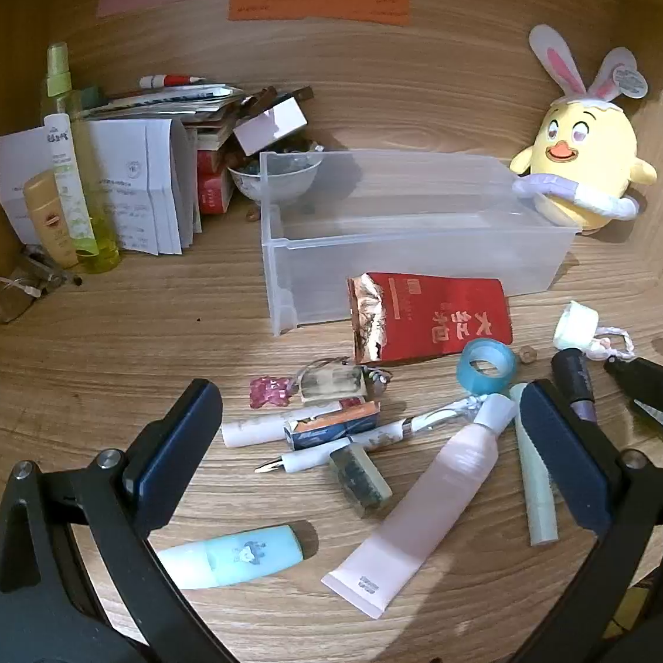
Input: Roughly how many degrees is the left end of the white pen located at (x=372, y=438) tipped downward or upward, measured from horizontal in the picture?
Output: 17° down
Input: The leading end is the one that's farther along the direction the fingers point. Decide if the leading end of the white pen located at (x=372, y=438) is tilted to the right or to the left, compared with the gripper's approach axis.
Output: right
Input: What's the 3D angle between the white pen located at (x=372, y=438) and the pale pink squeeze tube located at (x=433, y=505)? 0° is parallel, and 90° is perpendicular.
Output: 31°
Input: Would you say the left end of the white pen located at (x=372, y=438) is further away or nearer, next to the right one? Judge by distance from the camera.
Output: nearer
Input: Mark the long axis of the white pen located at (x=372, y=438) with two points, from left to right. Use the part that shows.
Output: (x=254, y=468) and (x=488, y=397)
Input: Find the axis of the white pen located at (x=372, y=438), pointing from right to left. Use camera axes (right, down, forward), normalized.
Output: (-0.96, 0.20, -0.21)
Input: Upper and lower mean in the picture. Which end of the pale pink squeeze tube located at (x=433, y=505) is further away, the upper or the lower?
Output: upper
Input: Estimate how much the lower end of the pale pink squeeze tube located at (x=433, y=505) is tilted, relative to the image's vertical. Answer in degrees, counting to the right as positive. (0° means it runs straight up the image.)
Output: -36
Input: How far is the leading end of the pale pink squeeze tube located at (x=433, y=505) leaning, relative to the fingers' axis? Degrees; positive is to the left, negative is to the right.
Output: -41
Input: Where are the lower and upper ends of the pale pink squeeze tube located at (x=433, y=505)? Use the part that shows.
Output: (x=350, y=604) and (x=503, y=395)
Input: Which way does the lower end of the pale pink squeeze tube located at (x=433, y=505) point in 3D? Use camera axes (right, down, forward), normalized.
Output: (-0.67, 0.58, -0.46)
